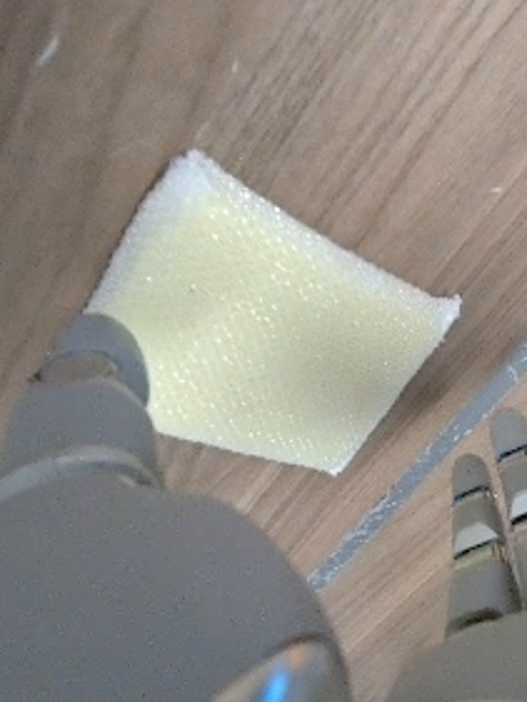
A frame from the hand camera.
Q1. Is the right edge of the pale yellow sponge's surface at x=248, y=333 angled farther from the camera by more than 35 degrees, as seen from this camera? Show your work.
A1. Normal (right, down, forward): (0.20, 0.65, -0.73)
Result: No.

